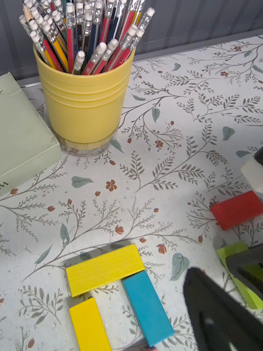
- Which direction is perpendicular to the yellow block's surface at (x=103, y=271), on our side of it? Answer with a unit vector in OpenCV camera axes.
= (0.18, -0.44, -0.88)
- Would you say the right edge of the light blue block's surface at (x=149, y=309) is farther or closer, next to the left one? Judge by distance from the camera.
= Farther
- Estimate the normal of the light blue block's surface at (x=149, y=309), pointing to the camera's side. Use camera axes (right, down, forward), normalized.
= (0.17, -0.46, -0.87)
